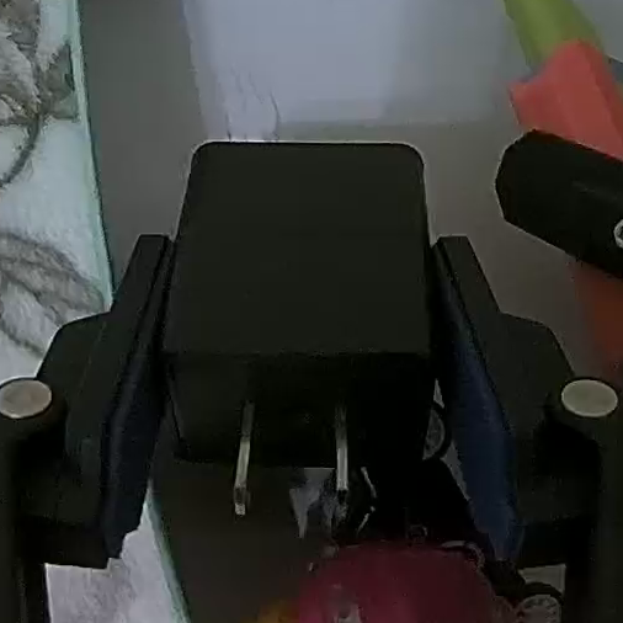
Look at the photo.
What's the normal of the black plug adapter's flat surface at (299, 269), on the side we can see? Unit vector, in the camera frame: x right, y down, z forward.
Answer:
x=0.05, y=-0.49, z=-0.87
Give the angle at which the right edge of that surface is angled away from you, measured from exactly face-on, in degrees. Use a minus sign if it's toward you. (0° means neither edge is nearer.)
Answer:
2
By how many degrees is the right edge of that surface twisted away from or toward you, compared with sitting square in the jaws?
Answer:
away from me by 1 degree
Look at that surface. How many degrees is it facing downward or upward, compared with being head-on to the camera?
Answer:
upward by 33 degrees
